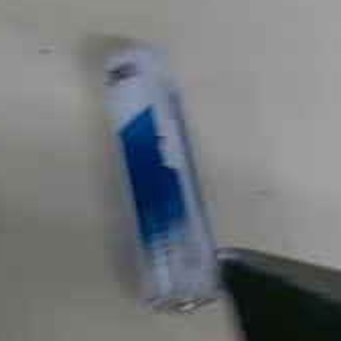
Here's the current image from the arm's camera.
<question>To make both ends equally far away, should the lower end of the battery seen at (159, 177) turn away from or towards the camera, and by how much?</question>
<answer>turn it 26 degrees away from the camera</answer>
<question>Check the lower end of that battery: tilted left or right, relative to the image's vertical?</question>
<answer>right</answer>
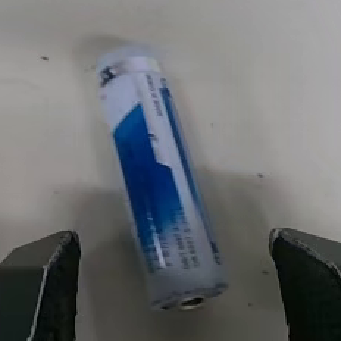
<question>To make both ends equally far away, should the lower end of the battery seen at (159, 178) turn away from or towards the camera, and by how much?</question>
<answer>turn it 23 degrees away from the camera</answer>
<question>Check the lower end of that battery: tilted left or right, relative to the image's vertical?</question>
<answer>right</answer>
